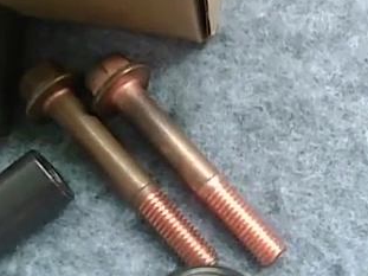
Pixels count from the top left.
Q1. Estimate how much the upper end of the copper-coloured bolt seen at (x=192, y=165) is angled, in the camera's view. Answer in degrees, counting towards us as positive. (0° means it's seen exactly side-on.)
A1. -12

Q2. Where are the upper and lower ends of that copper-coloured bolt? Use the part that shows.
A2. (x=102, y=62) and (x=275, y=260)

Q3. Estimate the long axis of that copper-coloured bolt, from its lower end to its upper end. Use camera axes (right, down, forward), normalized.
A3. (-0.64, -0.73, 0.24)

